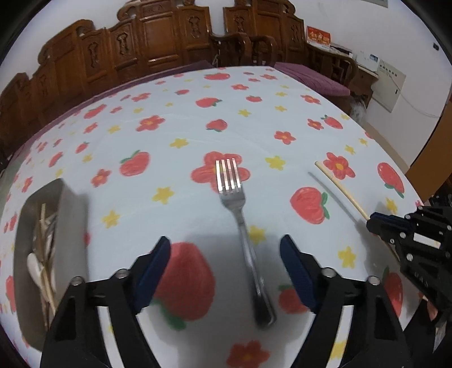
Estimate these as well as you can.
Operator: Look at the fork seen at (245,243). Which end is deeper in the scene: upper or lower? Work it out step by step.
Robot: Ends: upper (221,159); lower (268,327)
Axis, lower to upper (right, down, forward): (-0.21, -0.78, 0.58)
Result: upper
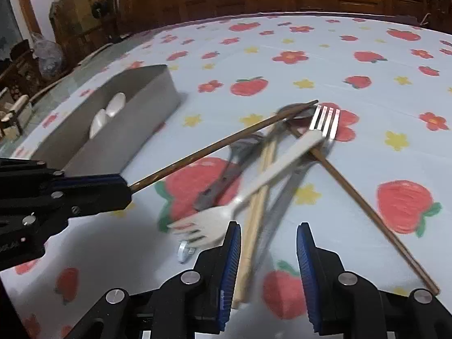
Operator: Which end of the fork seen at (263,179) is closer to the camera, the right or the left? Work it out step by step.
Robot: Ends: left (184,247); right (341,111)
Axis, right to left (right, down, forward): (-0.76, 0.61, -0.23)
Result: left
